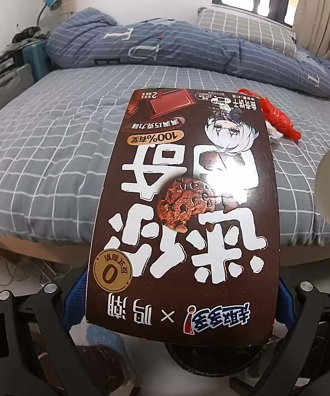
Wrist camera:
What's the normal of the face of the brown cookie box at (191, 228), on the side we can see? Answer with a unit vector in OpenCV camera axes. (-0.13, -0.38, -0.92)
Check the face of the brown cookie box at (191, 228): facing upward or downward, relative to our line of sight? up
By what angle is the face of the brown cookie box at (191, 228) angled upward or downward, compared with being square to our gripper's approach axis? 37° up
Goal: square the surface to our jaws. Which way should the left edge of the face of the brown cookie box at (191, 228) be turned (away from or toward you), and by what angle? turn it 5° toward me
